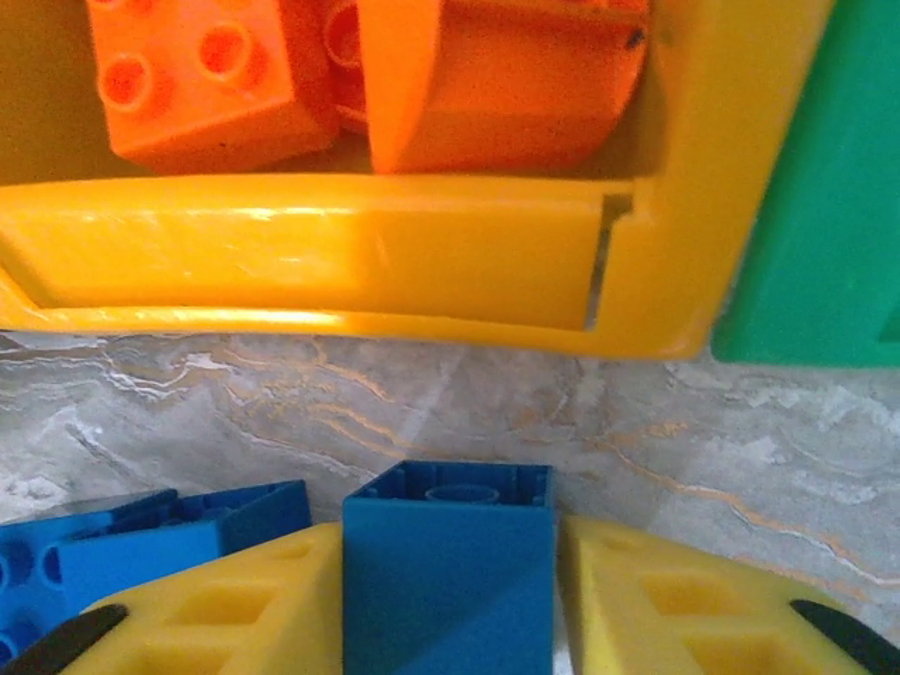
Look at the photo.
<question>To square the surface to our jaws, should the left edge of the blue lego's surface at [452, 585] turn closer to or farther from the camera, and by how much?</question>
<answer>turn it closer to the camera by 7 degrees</answer>
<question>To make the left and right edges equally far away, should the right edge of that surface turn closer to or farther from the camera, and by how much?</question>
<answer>turn it farther from the camera by 8 degrees</answer>
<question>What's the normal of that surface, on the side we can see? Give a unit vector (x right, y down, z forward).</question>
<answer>[-0.12, 0.00, -0.99]</answer>
